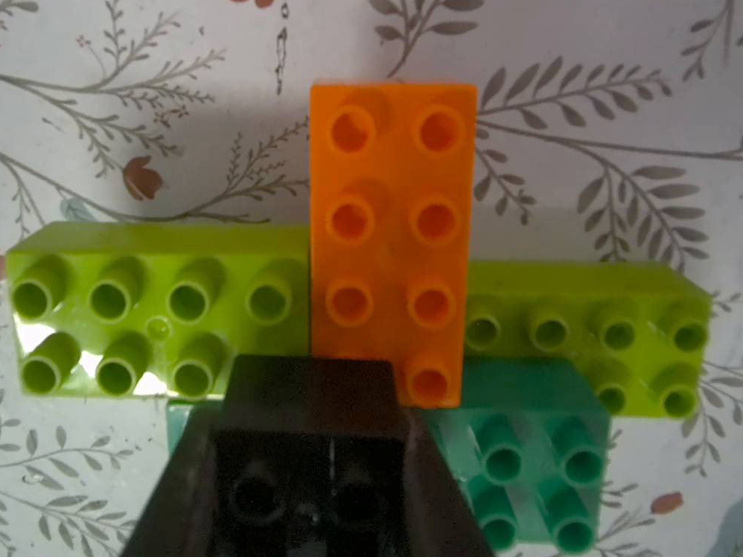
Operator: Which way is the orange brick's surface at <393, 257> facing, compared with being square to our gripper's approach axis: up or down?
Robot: Up.
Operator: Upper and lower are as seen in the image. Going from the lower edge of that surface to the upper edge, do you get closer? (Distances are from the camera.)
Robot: Yes.
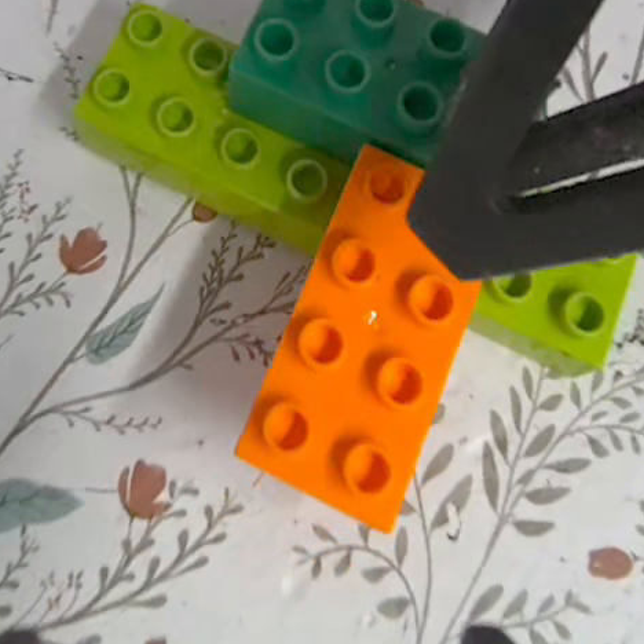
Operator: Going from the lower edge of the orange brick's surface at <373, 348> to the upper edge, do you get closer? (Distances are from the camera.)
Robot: No.
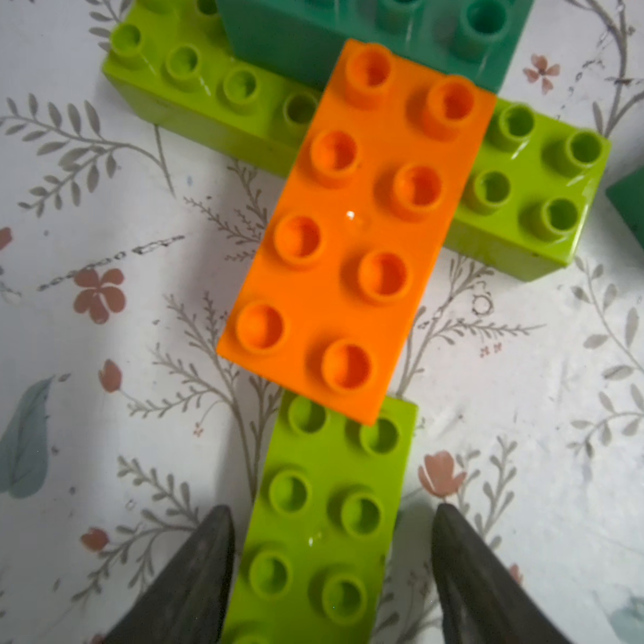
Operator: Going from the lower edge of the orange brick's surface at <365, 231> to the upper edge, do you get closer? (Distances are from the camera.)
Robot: No.
